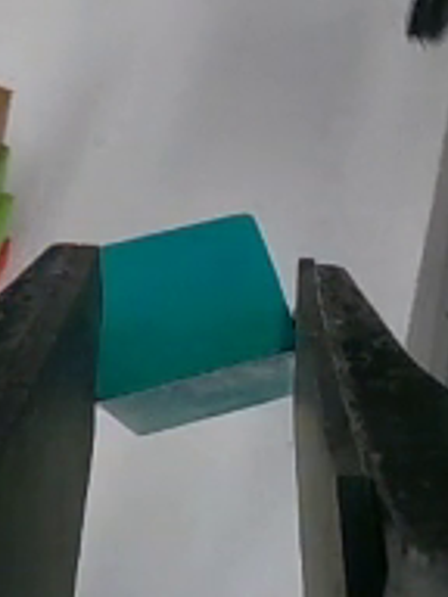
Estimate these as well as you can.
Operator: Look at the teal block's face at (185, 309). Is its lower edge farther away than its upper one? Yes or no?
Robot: no
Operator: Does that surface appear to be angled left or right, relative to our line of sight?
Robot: left
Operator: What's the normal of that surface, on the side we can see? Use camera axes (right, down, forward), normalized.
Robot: x=-0.15, y=-0.70, z=-0.70
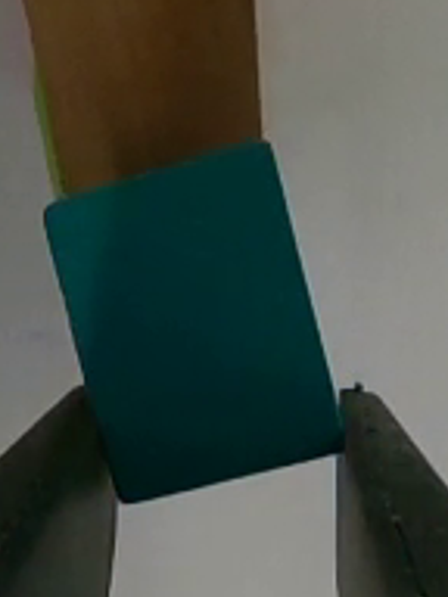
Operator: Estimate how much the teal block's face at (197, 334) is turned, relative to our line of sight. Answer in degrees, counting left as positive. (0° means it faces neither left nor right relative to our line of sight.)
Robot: -1
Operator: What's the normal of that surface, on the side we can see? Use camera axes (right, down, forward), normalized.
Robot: x=0.04, y=0.15, z=-0.99
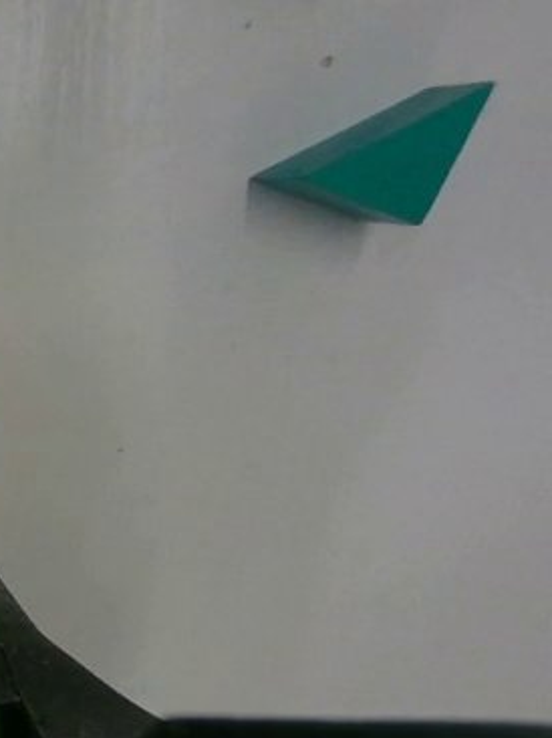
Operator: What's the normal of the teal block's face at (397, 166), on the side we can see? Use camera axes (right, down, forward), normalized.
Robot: x=0.42, y=0.24, z=-0.88
